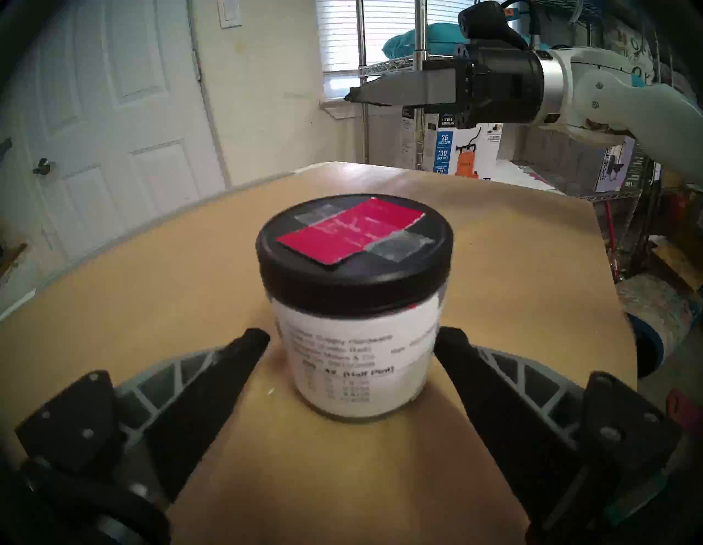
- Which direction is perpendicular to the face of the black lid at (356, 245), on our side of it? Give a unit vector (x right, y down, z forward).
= x=0.02, y=-0.77, z=-0.64
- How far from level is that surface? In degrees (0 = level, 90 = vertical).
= 5 deg
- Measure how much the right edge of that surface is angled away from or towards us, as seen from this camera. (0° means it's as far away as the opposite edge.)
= away by 3 deg
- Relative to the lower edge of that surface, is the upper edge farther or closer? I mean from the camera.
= farther
